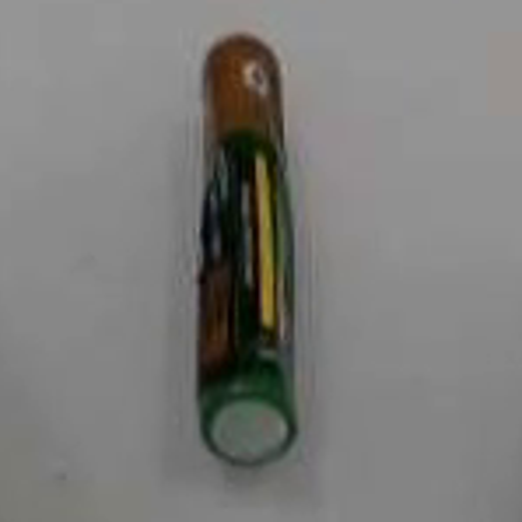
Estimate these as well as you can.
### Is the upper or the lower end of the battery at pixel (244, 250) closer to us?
The lower end

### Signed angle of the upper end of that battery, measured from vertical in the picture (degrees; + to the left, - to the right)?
1

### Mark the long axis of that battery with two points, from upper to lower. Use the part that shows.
(241, 36) and (247, 464)

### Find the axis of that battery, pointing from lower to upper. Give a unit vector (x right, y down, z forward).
x=-0.02, y=-0.77, z=0.64

